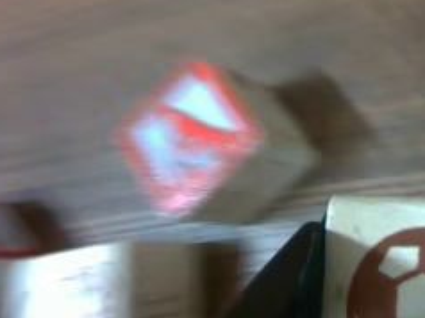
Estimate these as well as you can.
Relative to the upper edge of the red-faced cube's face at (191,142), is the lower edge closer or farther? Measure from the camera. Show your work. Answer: Normal (right, down, forward): (-0.59, -0.13, -0.80)
Result: Closer
